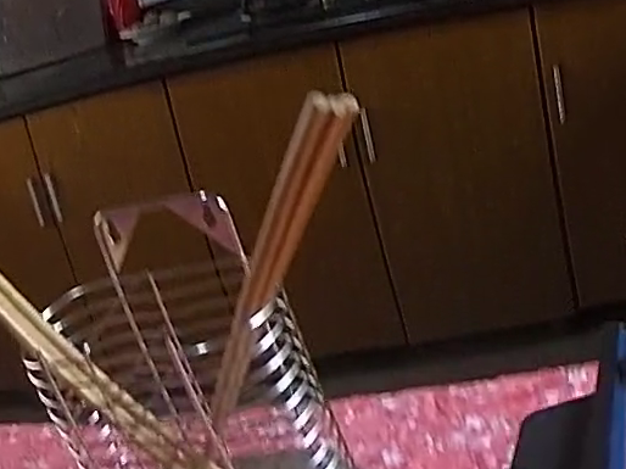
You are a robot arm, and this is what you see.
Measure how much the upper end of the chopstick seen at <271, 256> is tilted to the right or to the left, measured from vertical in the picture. Right by 21°.
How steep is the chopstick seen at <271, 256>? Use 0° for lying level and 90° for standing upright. 51°.
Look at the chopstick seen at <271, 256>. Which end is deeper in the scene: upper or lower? Lower.
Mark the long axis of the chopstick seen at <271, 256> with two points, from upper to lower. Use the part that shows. <341, 91> and <213, 425>
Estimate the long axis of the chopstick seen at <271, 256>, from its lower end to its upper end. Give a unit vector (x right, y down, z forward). (0.33, -0.71, -0.63)
